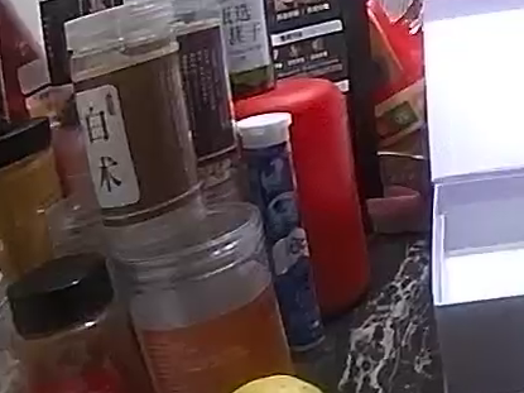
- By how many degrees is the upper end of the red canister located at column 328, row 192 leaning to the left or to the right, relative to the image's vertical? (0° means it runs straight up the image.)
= left by 8°
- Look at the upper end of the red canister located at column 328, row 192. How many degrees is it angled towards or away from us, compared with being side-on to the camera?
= towards by 11°
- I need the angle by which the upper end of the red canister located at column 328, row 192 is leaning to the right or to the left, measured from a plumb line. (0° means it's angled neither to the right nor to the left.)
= right by 1°
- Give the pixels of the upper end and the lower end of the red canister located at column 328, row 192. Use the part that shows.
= column 314, row 73 and column 348, row 310
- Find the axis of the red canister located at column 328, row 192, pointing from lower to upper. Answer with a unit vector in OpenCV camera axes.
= x=-0.18, y=-0.97, z=-0.18
